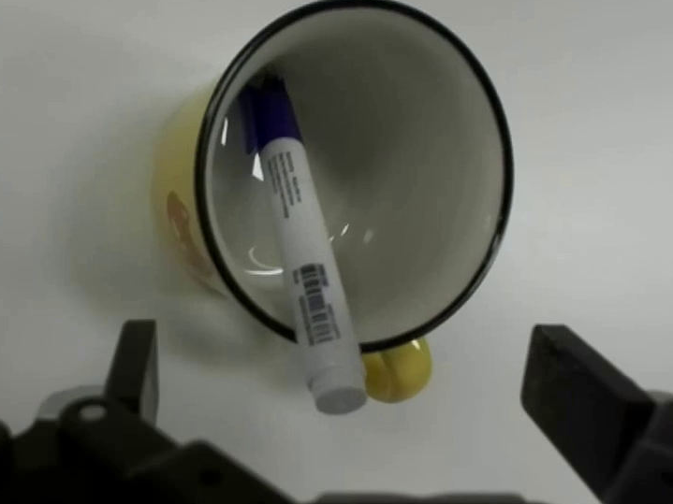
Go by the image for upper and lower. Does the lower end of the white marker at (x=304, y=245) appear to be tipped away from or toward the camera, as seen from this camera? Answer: toward
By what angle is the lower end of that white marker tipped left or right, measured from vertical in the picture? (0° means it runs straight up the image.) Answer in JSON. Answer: {"direction": "right", "degrees": 14}
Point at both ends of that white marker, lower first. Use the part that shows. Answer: (x=344, y=413) and (x=263, y=76)
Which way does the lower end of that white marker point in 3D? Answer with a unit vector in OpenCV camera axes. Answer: [0.21, 0.76, -0.61]
